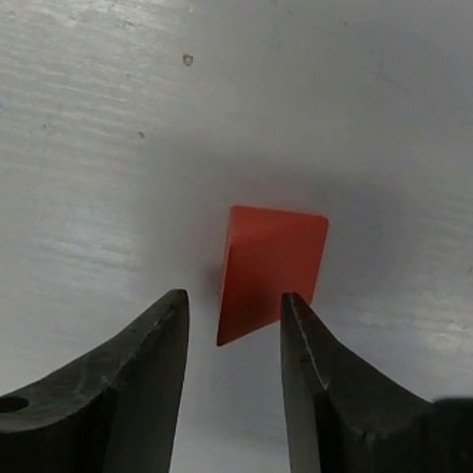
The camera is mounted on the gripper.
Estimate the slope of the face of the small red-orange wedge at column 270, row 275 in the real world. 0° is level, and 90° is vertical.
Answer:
29°.
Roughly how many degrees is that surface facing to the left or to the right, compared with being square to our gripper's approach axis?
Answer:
35° to the right.
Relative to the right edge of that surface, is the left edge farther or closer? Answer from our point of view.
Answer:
Closer.
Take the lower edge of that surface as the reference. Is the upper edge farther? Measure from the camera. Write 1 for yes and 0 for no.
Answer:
0
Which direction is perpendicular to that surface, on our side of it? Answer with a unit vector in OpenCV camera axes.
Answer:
(0.49, 0.29, -0.82)
